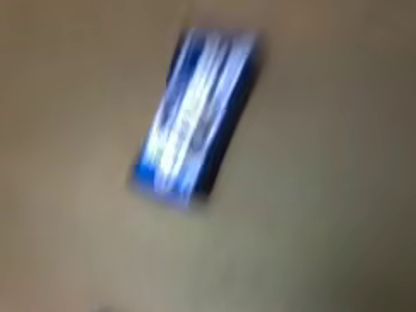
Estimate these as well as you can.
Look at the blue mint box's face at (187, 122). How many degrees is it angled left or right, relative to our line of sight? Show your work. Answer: Normal (right, down, forward): (-0.10, -0.15, -0.98)
Result: 8° left
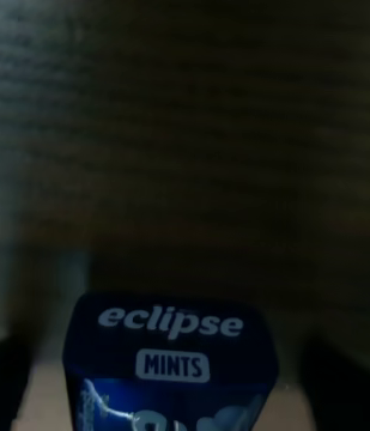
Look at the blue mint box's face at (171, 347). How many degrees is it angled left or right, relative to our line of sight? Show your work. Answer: Normal (right, down, forward): (0.12, -0.76, -0.64)
Result: 7° right
